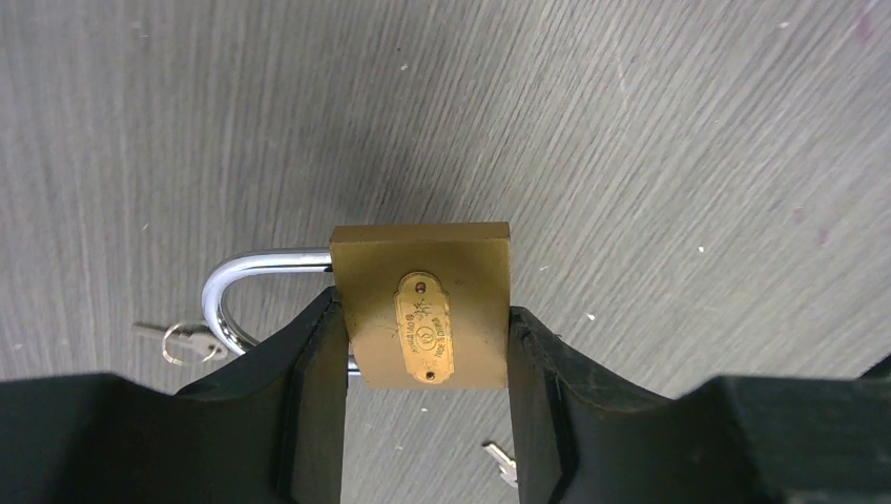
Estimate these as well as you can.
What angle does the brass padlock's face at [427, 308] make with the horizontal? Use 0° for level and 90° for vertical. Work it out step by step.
Normal (right, down, forward): x=-0.06, y=0.49, z=-0.87
Up: x=-0.04, y=0.54, z=-0.84
Result: 3 degrees
